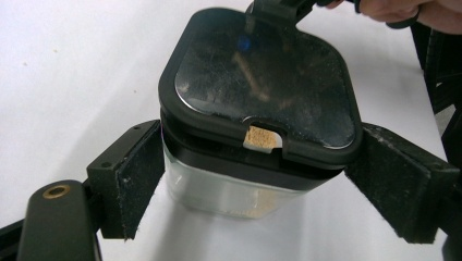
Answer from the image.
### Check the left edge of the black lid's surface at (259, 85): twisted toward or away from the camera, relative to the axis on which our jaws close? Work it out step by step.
Normal (right, down, forward): x=0.21, y=-0.50, z=-0.84
Line between the fingertips: x=1.00, y=0.00, z=0.00
Result: toward the camera

